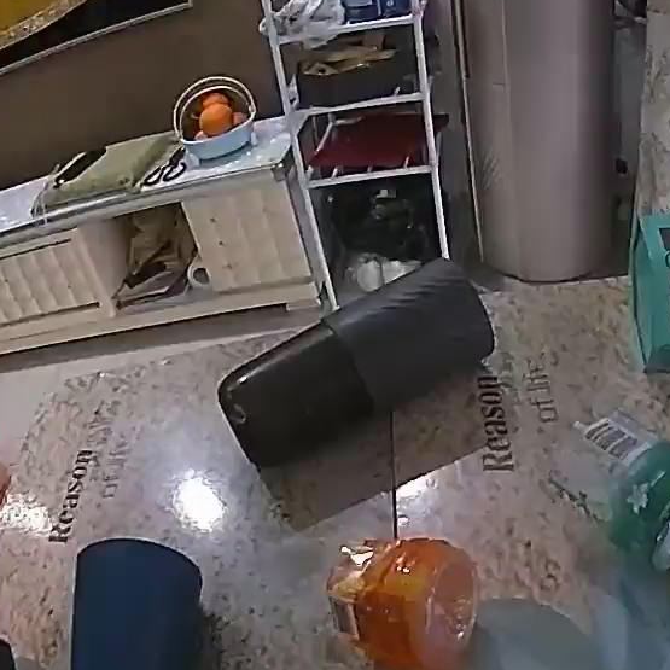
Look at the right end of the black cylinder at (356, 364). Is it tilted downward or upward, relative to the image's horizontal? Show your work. Ends: right (481, 299); left (234, 433)
Result: Up.
